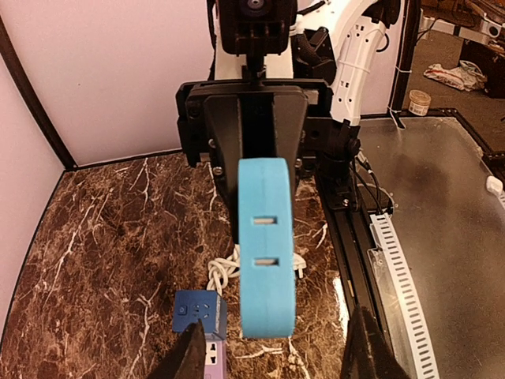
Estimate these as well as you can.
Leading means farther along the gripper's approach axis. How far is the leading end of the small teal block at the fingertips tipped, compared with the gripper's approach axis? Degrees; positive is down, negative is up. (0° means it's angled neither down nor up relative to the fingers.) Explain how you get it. Ends: upper <266, 158>; lower <266, 337>
Axis, lower to upper (right, down, forward): (0.01, -0.95, 0.32)
Fingers: (-0.02, -0.40, 0.92)
Result: -48
